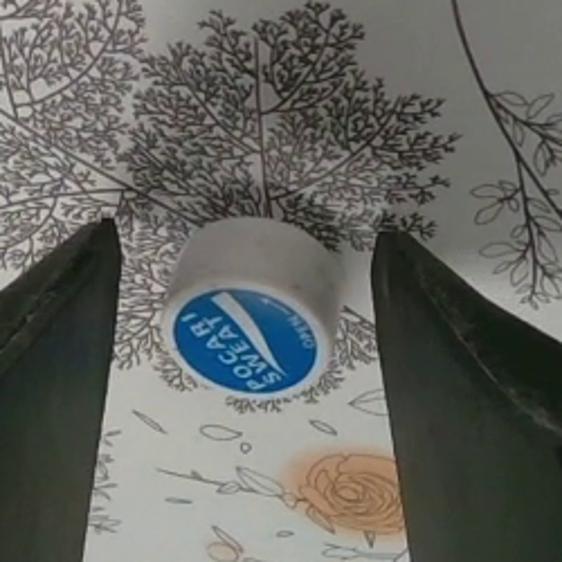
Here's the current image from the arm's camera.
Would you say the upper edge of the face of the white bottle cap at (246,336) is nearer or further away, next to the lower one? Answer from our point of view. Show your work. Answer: Normal (right, down, forward): (-0.16, 0.65, -0.74)
Result: nearer
